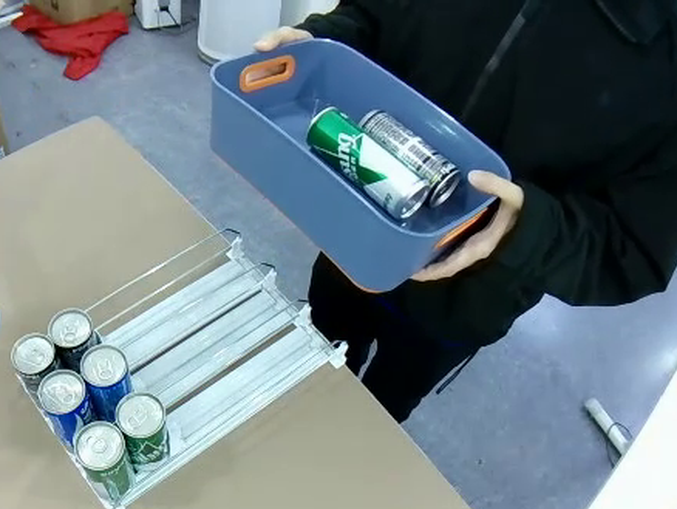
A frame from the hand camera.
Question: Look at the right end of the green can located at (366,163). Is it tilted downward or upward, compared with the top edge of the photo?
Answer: Down.

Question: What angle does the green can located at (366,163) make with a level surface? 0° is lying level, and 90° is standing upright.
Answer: 1°.

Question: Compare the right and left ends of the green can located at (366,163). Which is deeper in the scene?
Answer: Left.

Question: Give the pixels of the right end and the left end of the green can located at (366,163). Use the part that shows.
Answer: (420,207) and (311,121)

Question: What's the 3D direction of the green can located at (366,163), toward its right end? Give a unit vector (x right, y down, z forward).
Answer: [0.70, 0.64, -0.31]

